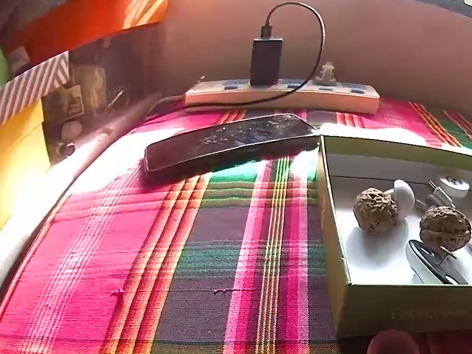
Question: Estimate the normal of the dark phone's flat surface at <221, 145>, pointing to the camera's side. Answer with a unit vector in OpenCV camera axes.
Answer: [-0.08, -0.87, -0.48]

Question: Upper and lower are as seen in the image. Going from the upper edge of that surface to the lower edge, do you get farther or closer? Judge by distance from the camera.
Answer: Closer.

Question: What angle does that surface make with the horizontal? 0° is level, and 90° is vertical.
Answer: 0 deg.

